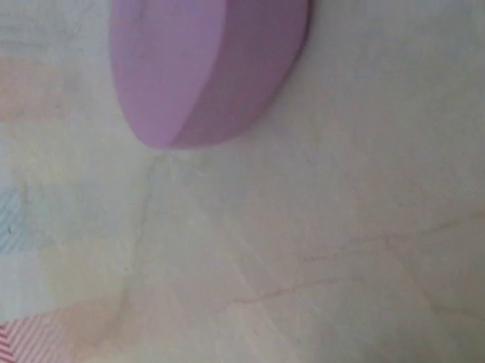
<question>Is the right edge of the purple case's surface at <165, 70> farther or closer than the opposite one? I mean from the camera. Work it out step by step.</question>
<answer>Normal (right, down, forward): x=-0.80, y=0.16, z=-0.57
Result: Closer.</answer>
